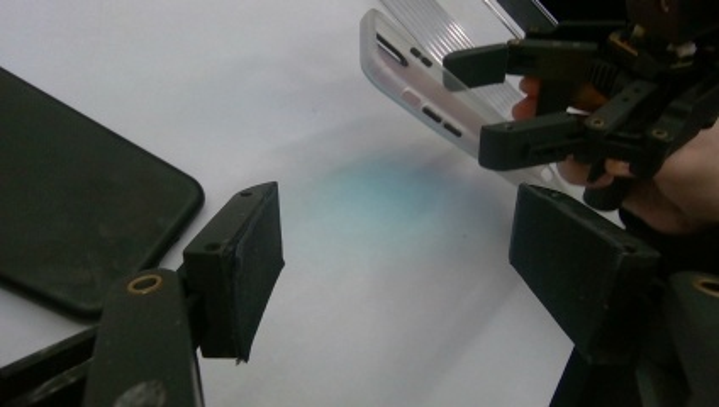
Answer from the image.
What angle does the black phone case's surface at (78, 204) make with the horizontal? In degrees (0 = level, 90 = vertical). 1 degree
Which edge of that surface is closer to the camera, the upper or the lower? lower
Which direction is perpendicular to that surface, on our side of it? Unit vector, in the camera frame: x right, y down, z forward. [0.47, -0.42, -0.78]
